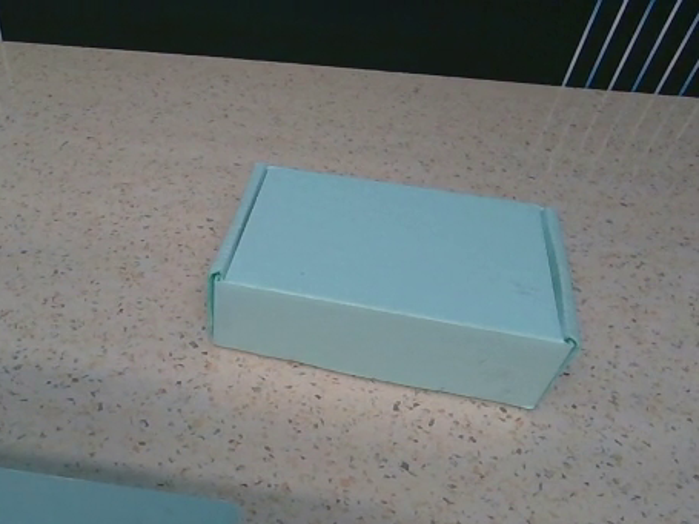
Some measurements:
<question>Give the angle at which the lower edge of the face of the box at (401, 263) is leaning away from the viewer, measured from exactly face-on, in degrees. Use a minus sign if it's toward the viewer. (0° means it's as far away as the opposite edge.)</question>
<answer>-53</answer>
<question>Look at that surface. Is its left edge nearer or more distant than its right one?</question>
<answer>nearer</answer>
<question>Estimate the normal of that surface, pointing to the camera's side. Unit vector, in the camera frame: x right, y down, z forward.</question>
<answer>(0.15, -0.79, -0.60)</answer>
